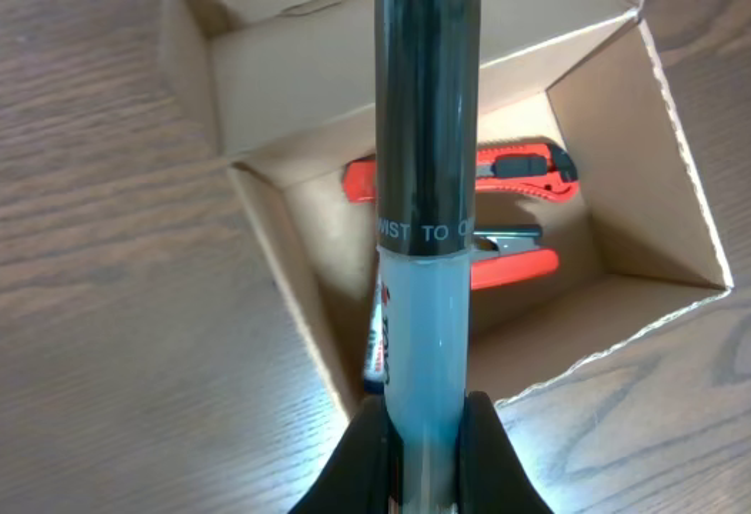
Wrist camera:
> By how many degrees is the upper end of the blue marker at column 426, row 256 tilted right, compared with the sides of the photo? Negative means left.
1
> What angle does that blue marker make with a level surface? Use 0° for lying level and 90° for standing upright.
10 degrees
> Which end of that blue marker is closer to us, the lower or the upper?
Upper
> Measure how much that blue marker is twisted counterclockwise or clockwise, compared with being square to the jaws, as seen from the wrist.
0 degrees
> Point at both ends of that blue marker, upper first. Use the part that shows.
column 431, row 0 and column 422, row 512
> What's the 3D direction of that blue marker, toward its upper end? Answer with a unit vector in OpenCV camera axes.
x=-0.01, y=-0.98, z=-0.22
